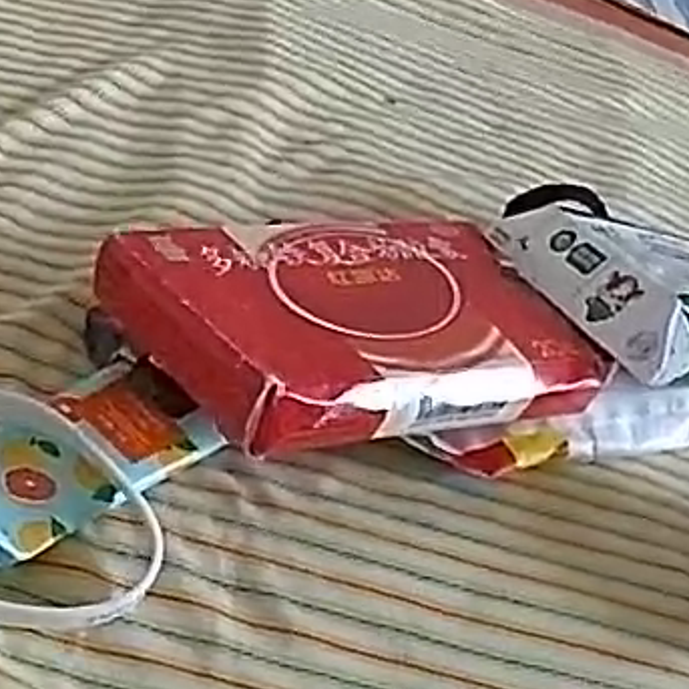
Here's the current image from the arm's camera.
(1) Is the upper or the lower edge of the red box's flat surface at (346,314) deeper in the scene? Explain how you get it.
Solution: Normal (right, down, forward): (0.34, -0.81, -0.47)
Result: Upper.
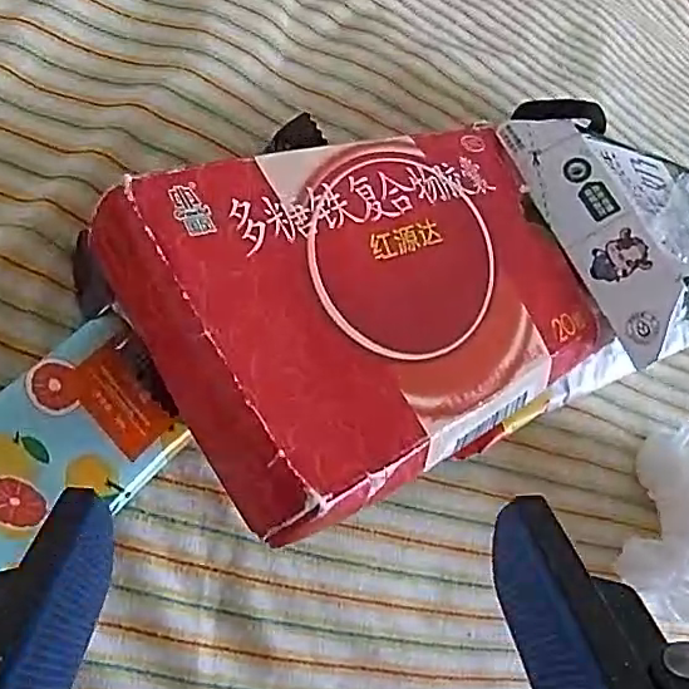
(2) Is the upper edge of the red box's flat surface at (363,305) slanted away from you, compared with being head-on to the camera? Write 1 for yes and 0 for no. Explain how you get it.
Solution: Normal (right, down, forward): (0.55, -0.46, -0.70)
Result: 1
